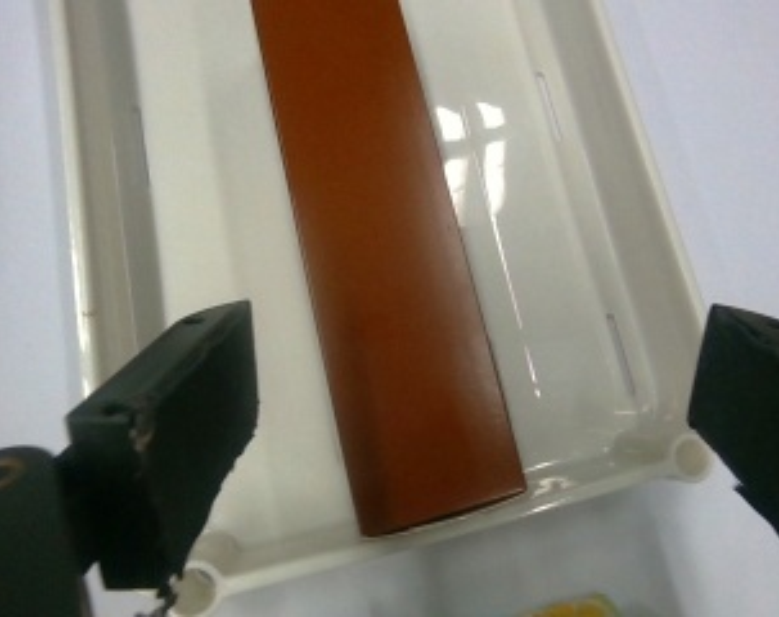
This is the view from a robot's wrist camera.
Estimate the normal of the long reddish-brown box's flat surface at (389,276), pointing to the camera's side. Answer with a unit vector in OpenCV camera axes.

[0.11, -0.22, -0.97]

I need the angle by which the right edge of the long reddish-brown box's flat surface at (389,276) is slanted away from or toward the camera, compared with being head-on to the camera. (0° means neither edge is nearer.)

away from the camera by 7 degrees

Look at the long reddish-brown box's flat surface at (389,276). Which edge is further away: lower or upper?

the upper edge

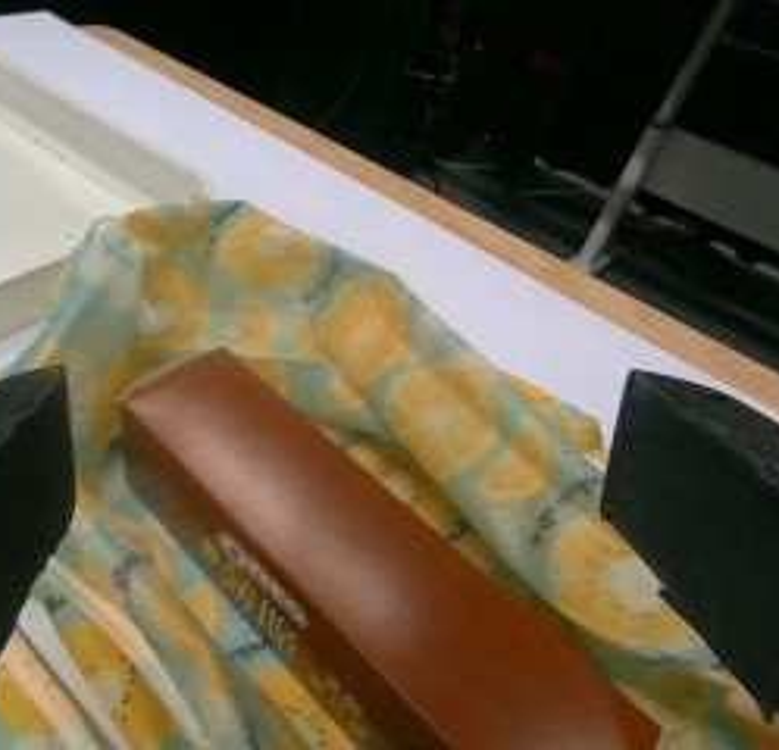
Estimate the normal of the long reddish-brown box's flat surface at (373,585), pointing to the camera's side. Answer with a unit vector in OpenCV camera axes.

[0.20, -0.70, -0.69]

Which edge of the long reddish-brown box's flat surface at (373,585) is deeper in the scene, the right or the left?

the right edge

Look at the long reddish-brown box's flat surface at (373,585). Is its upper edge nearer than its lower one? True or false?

false

